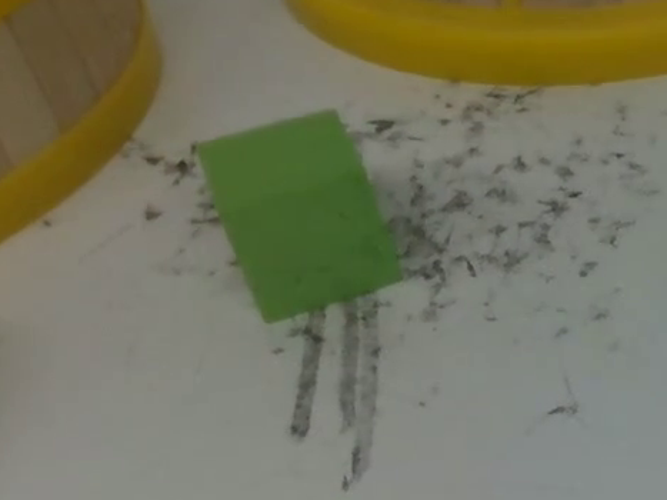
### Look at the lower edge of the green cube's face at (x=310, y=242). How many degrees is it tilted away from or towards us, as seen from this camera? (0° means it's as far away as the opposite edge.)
away from us by 29 deg

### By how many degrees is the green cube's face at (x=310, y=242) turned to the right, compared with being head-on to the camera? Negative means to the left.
7

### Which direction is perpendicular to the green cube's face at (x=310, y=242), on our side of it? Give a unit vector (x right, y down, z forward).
[0.12, 0.48, -0.87]

